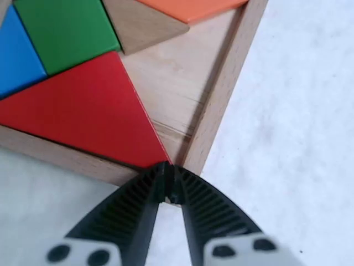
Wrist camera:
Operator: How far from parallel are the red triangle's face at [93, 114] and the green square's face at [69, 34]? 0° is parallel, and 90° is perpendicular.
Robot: 2 deg
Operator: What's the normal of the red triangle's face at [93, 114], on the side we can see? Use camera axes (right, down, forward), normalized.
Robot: (0.13, 0.02, -0.99)
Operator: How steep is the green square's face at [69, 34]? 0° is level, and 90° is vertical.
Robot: 3 deg
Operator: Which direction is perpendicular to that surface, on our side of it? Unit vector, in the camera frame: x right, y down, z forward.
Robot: (0.14, 0.05, -0.99)
